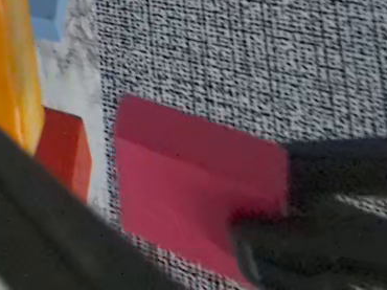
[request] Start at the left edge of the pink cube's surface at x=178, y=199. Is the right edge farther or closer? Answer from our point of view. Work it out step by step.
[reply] Normal (right, down, forward): [-0.21, 0.66, -0.72]
Result: closer
